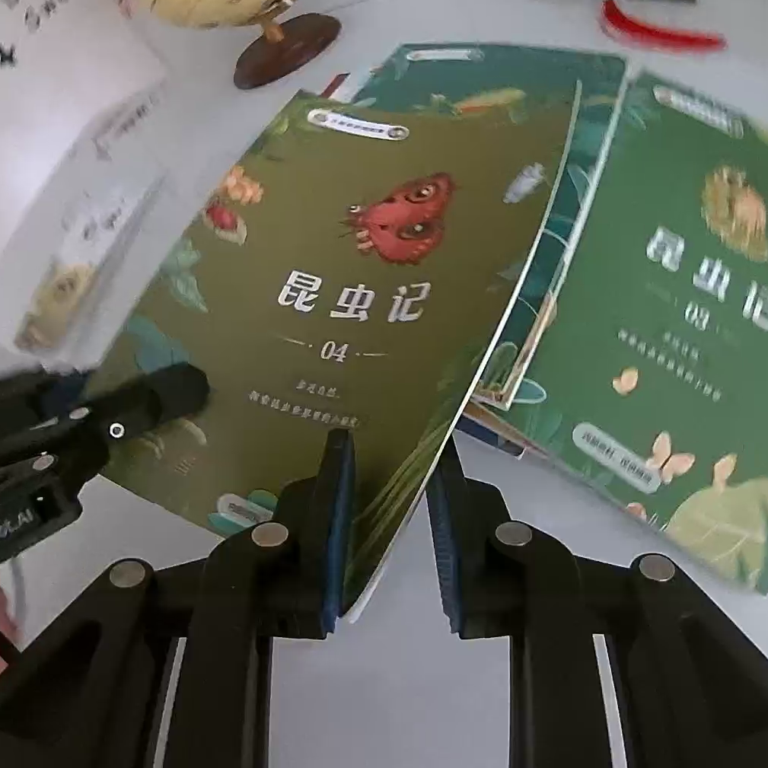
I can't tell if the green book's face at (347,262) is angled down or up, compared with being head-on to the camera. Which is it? Up
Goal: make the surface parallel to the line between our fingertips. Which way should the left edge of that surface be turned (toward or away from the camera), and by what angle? Turn it toward the camera by 9°
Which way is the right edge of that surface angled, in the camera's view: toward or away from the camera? Toward
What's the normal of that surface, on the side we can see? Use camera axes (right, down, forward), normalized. x=-0.14, y=-0.35, z=-0.93
